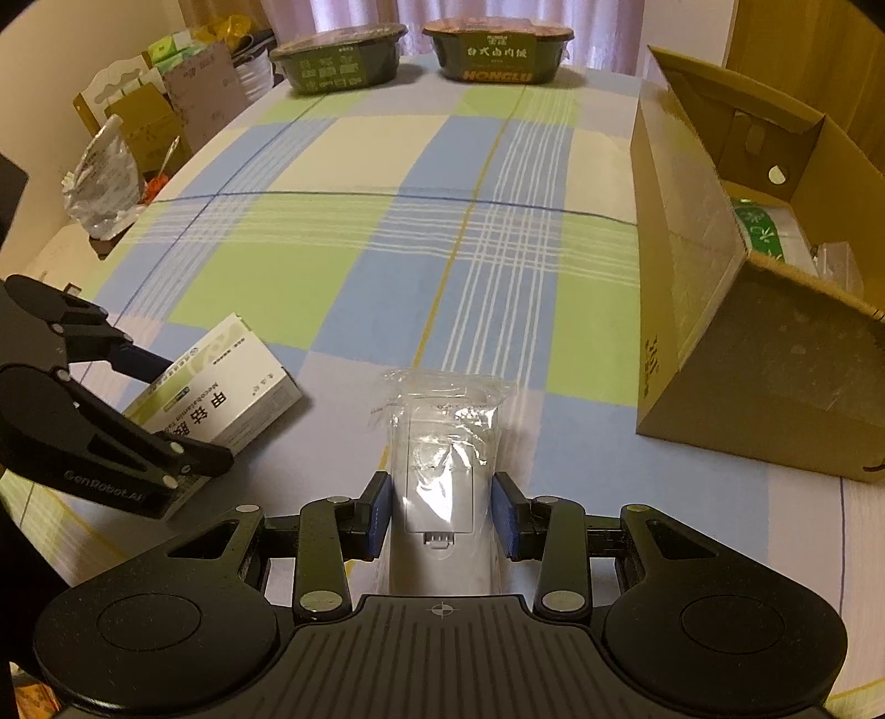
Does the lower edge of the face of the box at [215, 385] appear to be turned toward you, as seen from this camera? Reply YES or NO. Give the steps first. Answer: Normal (right, down, forward): [-0.04, -0.53, -0.85]
Result: YES
